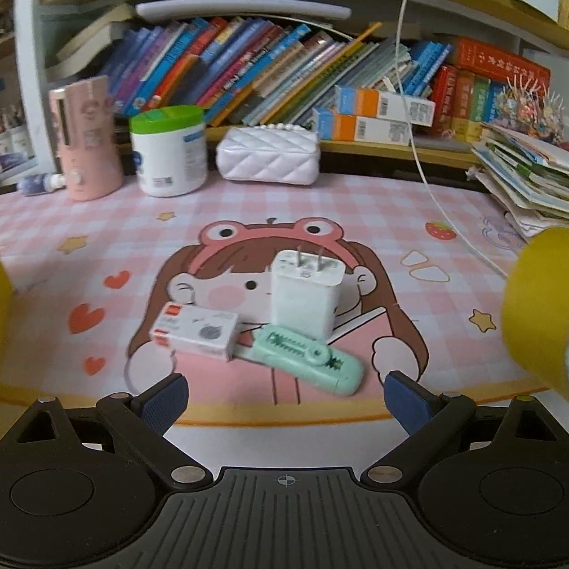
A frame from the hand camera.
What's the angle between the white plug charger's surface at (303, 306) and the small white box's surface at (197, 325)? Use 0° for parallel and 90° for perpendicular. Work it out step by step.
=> Normal (right, down, forward): (-0.30, 0.52, -0.80)
Other normal: (0.03, -0.74, -0.67)
Result: 82 degrees
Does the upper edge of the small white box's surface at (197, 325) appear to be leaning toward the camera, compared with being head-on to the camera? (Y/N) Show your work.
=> Normal (right, down, forward): (0.03, -0.74, -0.67)
Result: N
